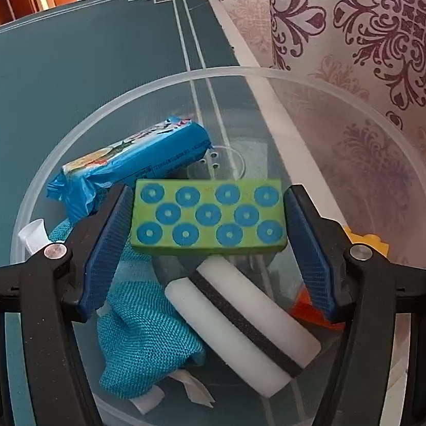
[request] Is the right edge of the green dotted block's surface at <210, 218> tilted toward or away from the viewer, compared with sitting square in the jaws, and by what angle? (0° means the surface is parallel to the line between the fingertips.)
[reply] 3 deg toward the viewer
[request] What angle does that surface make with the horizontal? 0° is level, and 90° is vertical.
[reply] 20 deg
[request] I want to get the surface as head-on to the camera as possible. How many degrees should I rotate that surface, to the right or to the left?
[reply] Turn it 2 deg to the right
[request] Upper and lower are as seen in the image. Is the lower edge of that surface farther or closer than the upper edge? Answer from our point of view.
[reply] Closer
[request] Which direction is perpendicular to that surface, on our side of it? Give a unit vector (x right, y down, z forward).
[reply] x=-0.03, y=-0.18, z=-0.98
